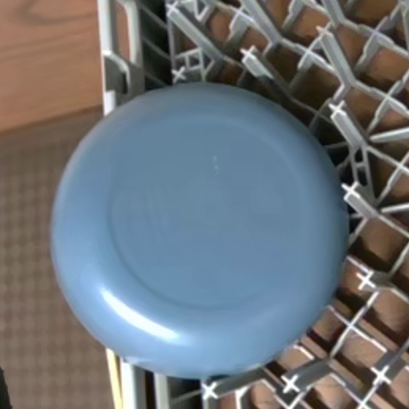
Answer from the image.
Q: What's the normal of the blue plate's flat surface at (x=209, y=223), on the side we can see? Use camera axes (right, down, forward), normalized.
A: (-0.02, -0.22, -0.98)
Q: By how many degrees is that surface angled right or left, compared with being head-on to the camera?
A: Left by 1°
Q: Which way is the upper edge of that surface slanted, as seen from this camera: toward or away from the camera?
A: Away from the camera
